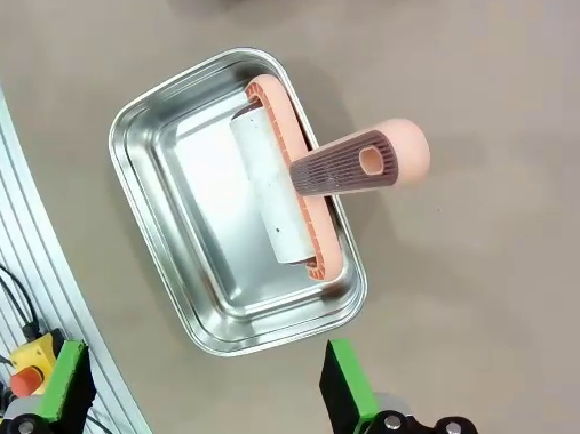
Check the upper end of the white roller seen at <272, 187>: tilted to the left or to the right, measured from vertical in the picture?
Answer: left
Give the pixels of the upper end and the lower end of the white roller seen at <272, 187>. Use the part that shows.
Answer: <247, 111> and <296, 263>
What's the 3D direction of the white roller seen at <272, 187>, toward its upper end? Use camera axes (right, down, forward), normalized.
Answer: x=-0.30, y=-0.95, z=-0.11
